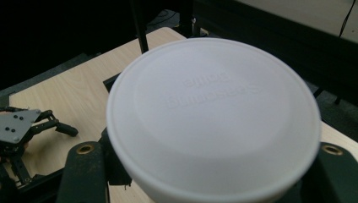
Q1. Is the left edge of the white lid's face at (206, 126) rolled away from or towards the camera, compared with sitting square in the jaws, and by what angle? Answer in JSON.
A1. {"direction": "away", "degrees": 1}

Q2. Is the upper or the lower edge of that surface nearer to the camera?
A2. The lower edge.

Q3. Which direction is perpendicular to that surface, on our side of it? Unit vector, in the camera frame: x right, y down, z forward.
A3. (-0.01, -0.62, -0.79)

